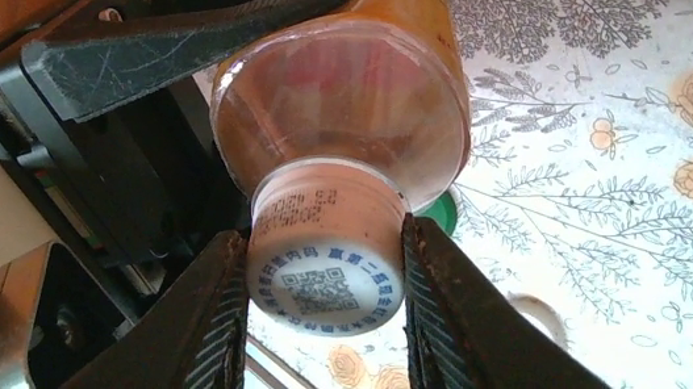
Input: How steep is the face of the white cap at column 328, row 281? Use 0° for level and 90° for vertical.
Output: 44 degrees
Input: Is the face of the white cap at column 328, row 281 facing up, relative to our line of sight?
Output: No
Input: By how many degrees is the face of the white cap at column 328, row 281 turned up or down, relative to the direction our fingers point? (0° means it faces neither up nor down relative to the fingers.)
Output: Down by 1 degree
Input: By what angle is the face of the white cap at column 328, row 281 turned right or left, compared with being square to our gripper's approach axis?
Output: Left by 7 degrees
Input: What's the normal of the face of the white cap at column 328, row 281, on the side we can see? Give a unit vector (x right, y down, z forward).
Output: [-0.06, 0.65, -0.75]
